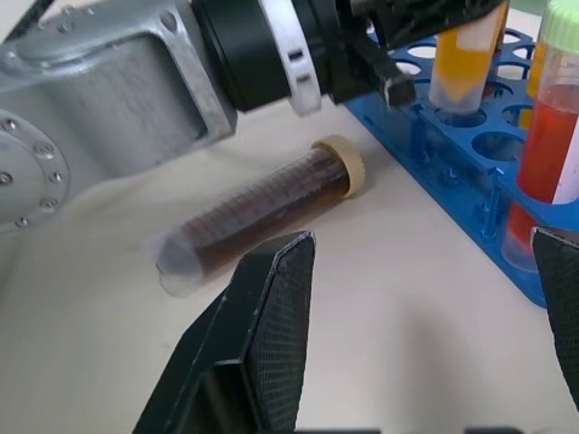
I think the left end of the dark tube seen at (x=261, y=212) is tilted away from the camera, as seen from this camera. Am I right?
no
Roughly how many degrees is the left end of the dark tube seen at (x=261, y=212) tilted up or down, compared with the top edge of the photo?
down by 30°
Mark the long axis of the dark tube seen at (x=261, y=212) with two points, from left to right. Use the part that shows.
(x=153, y=274) and (x=360, y=156)
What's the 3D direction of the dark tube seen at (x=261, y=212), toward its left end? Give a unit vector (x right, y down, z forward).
x=-0.77, y=0.47, z=-0.43
